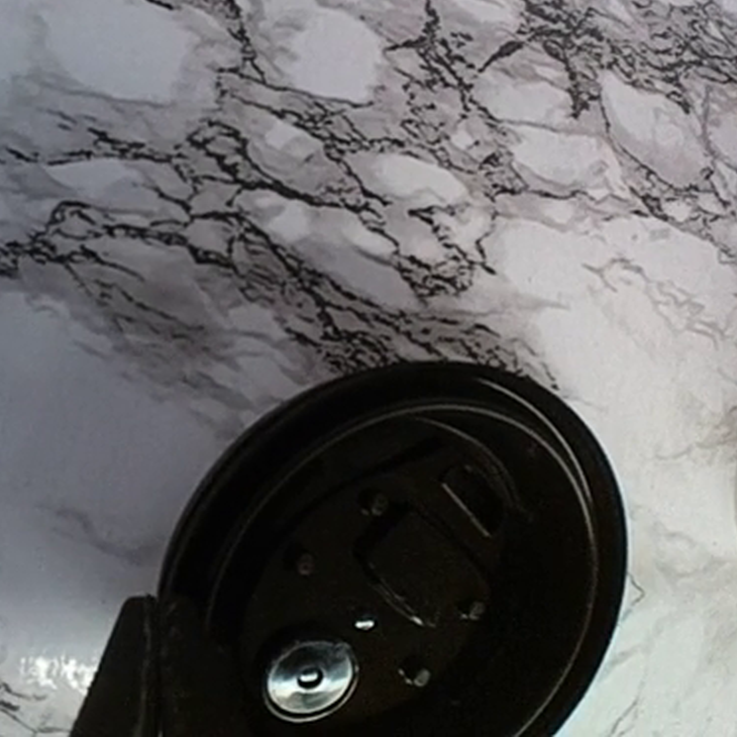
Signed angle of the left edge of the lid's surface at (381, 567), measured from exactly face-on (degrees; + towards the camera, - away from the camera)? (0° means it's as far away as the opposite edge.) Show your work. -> Normal (right, down, forward): [0.32, 0.16, -0.93]
Result: 21
